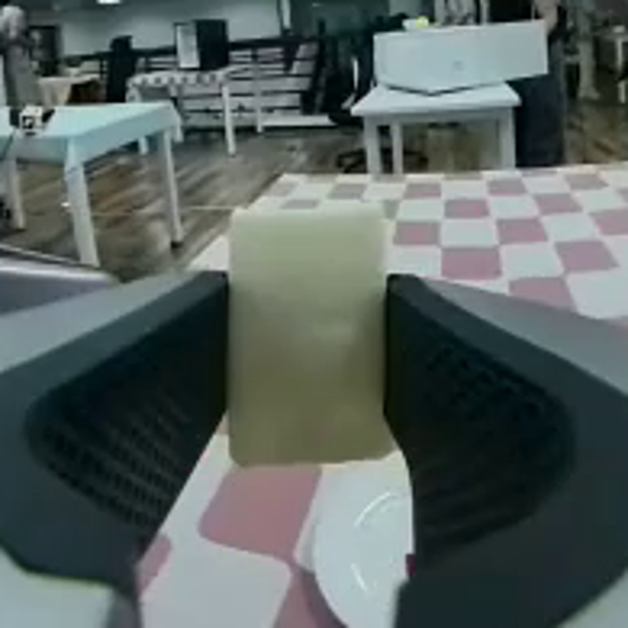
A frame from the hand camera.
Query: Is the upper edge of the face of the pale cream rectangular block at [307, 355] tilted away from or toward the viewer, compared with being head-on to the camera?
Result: toward the viewer
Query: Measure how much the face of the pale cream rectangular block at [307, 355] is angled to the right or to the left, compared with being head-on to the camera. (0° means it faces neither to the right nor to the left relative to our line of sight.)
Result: to the right by 8°
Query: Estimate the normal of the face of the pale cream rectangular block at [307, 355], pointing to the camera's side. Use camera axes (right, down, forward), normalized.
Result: x=0.14, y=0.38, z=-0.91
